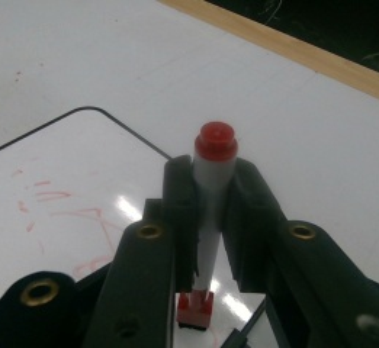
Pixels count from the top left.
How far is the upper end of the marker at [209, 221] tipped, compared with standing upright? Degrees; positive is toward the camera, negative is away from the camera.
-15

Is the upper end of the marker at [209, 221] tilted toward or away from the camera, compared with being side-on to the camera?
toward

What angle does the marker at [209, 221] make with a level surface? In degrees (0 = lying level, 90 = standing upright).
73 degrees

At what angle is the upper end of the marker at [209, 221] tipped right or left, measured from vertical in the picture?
right by 6 degrees

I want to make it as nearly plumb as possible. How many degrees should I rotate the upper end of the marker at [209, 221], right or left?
turn it right by 7 degrees

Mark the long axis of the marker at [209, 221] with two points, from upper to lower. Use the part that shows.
[220, 122] and [197, 328]

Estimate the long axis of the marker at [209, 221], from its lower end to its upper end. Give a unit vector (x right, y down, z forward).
(0.05, -0.85, -0.52)

